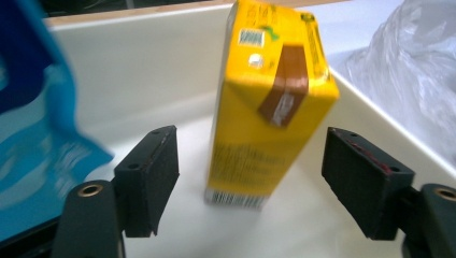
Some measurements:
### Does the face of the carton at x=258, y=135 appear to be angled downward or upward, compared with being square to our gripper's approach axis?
down

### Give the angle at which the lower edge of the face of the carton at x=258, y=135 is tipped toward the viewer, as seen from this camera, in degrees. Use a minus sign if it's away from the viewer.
-50

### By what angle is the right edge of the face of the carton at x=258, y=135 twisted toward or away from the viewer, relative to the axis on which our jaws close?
toward by 6°

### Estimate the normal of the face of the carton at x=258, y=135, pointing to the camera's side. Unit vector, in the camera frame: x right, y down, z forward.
[-0.10, 0.74, -0.66]

